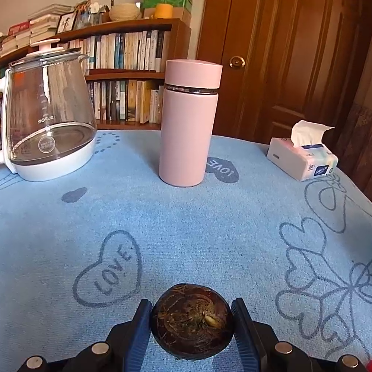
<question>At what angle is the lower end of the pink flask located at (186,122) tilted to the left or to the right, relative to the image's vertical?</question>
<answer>left by 4 deg</answer>
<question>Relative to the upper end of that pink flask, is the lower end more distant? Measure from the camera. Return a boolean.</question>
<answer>true</answer>
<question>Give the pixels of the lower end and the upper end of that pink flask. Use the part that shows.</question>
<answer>(182,186) and (191,59)</answer>
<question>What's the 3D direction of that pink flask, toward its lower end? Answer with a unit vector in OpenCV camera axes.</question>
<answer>[-0.06, 0.83, 0.56]</answer>
